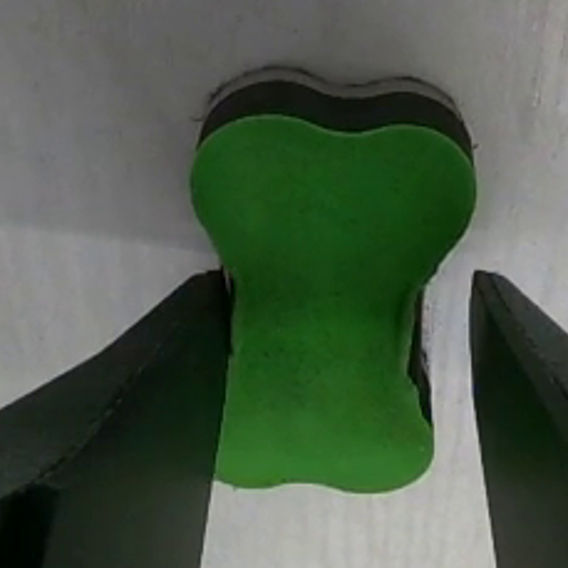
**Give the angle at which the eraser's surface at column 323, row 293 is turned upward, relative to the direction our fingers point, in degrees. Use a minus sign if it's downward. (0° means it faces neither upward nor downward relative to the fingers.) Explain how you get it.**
Normal (right, down, forward): (-0.06, 0.56, -0.83)
Fingers: (0.05, -0.84, 0.55)
Result: 23

